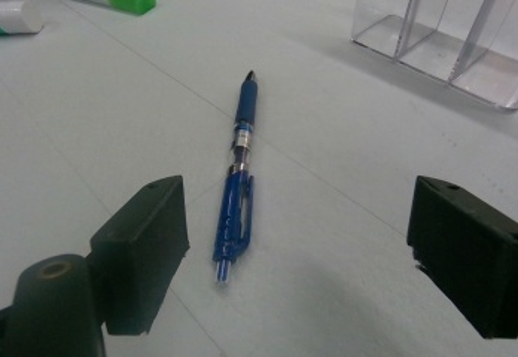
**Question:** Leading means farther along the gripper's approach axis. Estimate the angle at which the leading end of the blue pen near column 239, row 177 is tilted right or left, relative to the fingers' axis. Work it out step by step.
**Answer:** Ends: upper column 249, row 71; lower column 228, row 284
Axis, lower to upper (right, down, forward): [0.05, -0.81, 0.58]
Fingers: [0.02, -0.31, 0.95]
Result: 2 degrees right.

